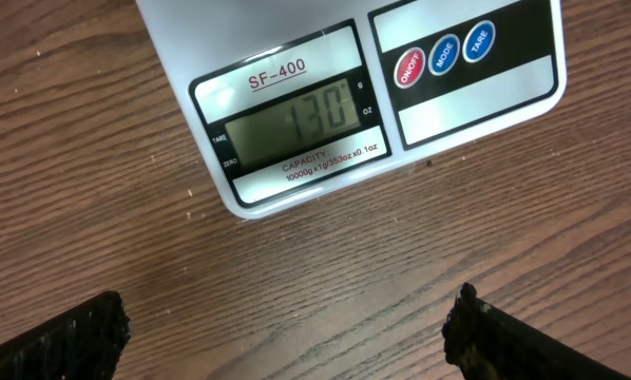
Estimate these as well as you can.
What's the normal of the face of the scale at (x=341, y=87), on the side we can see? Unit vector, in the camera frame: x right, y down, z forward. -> (0.12, 0.28, -0.95)
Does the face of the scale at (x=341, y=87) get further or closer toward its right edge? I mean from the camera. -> Further
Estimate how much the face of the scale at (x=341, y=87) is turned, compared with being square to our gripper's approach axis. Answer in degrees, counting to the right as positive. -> 4
